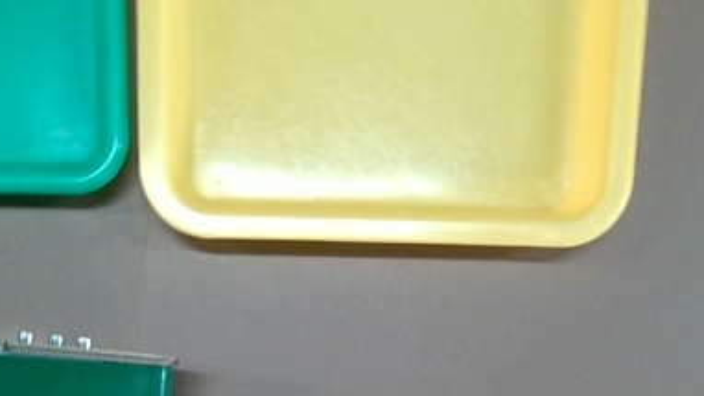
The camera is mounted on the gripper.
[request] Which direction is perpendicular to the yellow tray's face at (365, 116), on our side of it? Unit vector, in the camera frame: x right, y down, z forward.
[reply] x=0.10, y=-0.19, z=-0.98
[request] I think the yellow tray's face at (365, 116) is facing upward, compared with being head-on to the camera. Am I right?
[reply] Yes.
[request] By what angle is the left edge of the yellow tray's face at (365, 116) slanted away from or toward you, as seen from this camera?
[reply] 7° toward me.
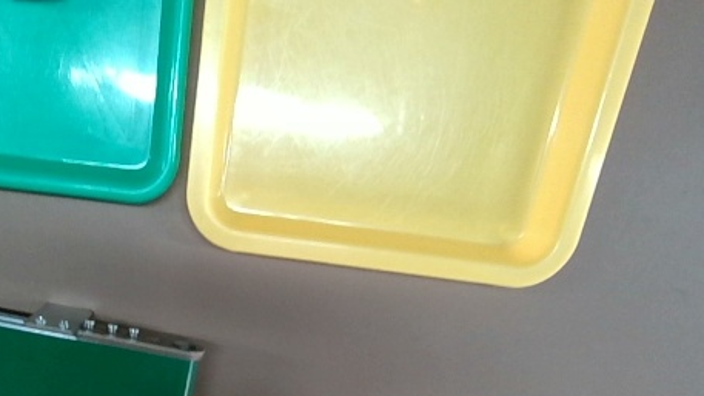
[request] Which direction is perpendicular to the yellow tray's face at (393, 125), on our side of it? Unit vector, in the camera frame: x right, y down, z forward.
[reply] x=0.21, y=0.04, z=-0.98
